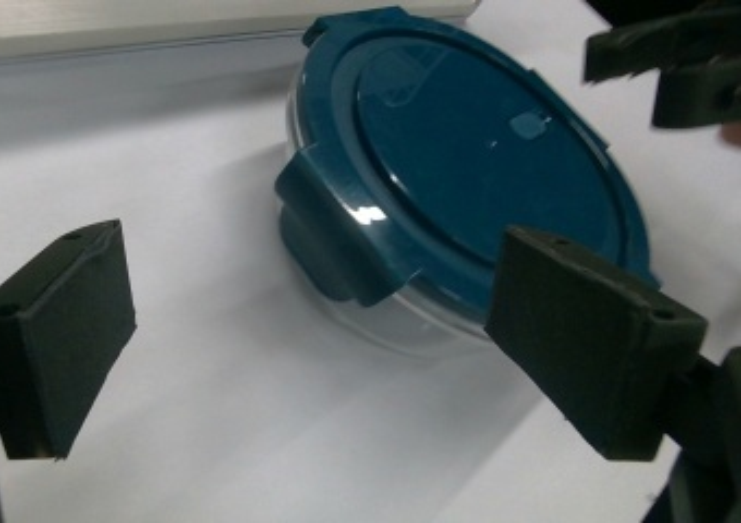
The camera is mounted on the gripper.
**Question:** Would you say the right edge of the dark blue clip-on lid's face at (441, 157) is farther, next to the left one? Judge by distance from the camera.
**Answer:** Yes.

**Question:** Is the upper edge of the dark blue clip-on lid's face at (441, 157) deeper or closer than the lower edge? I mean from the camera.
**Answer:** Deeper.

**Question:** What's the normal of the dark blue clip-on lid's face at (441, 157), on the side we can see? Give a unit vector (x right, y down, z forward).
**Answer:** x=0.48, y=-0.47, z=-0.74

